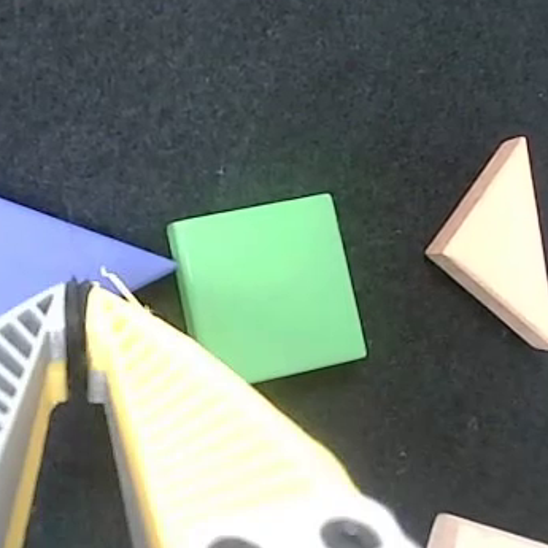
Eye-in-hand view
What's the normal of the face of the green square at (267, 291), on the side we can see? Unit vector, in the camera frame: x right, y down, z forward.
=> (0.35, -0.01, -0.94)
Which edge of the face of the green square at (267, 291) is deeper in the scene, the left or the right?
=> the right edge
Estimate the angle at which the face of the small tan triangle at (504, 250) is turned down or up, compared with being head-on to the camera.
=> 2 degrees up
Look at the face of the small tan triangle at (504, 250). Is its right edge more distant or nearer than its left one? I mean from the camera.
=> more distant
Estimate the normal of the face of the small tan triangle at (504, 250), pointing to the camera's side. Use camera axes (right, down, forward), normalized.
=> (0.39, 0.01, -0.92)
